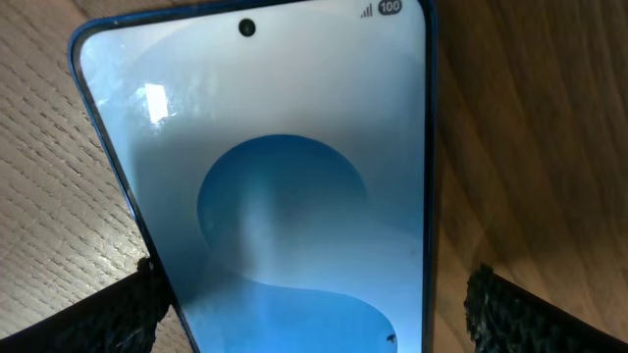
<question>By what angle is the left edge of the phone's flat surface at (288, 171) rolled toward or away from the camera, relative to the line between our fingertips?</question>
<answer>3 degrees toward.</answer>
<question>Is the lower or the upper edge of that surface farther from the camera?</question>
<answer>Lower.</answer>
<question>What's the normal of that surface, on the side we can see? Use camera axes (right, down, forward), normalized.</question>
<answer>[0.04, 0.41, -0.91]</answer>
